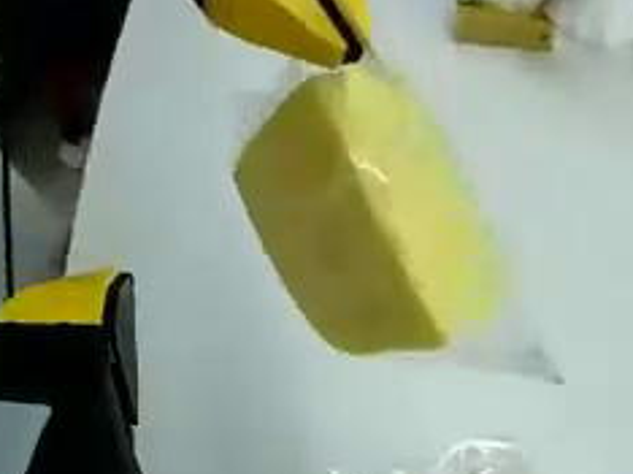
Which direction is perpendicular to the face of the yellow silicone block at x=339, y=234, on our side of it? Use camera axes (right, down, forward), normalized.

(-0.75, 0.38, -0.55)

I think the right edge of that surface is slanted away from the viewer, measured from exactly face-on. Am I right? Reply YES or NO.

NO

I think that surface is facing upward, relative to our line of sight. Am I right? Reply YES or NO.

NO

